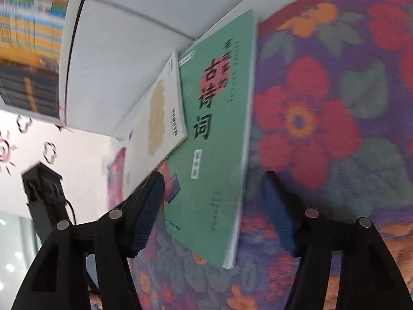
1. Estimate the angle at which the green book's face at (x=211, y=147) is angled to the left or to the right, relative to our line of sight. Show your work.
Normal (right, down, forward): [-0.79, -0.11, -0.61]
Result: Left by 51°
